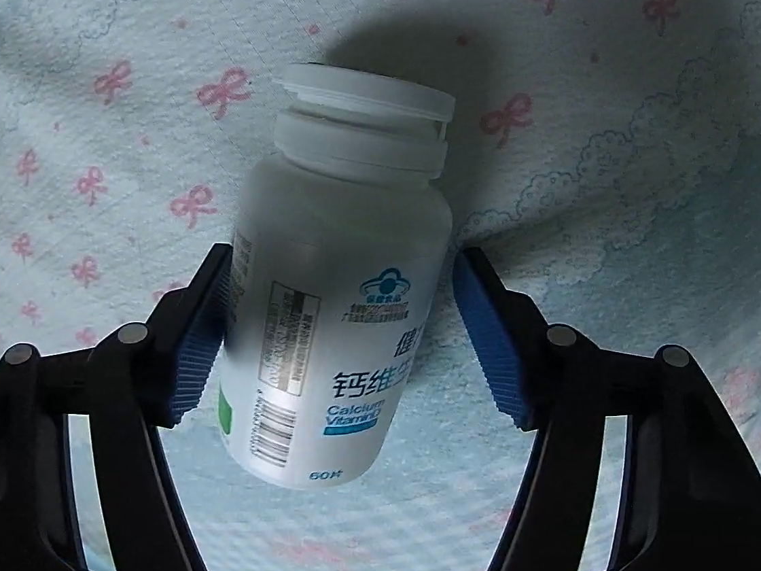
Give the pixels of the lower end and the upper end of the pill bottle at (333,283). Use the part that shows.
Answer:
(300,490) and (366,72)
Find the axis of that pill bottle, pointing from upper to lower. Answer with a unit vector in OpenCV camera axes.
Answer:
(-0.17, 0.93, 0.33)
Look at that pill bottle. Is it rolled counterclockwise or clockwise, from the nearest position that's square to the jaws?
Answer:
CW.
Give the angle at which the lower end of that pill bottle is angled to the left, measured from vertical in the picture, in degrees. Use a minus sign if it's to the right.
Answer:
9
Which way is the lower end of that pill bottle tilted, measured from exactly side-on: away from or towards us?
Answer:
Away.
